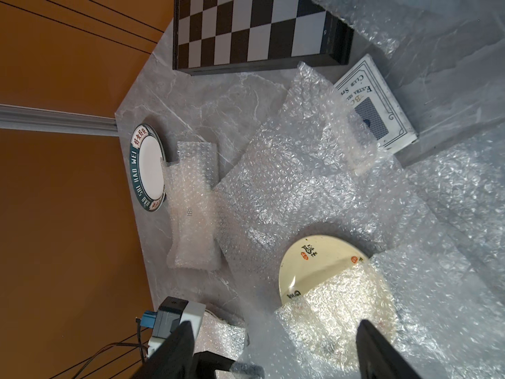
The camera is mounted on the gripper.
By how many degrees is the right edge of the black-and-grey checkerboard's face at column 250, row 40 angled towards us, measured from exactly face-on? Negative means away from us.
47
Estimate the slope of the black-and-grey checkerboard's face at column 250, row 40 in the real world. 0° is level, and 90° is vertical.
1 degree
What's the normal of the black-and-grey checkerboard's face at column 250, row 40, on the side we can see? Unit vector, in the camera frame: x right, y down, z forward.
[-0.70, 0.08, -0.71]
